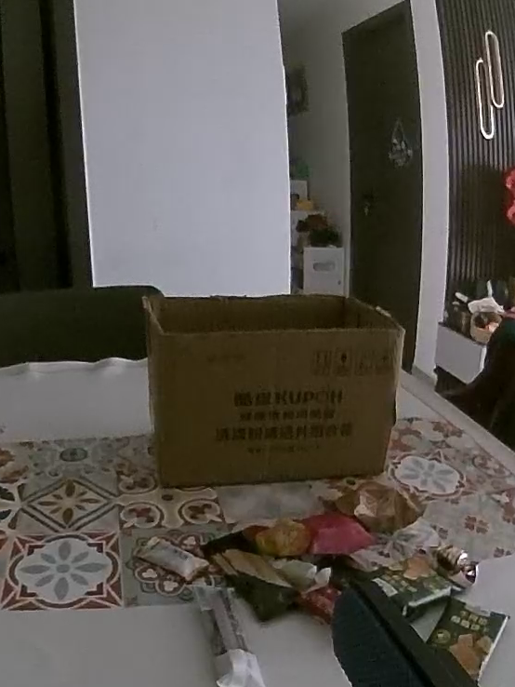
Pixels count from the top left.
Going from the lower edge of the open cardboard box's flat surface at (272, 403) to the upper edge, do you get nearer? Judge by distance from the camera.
yes

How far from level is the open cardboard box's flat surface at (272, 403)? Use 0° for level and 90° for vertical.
88°

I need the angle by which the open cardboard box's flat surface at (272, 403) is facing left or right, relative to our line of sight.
15° right

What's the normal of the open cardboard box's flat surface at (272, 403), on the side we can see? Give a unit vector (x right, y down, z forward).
x=0.21, y=0.30, z=-0.93

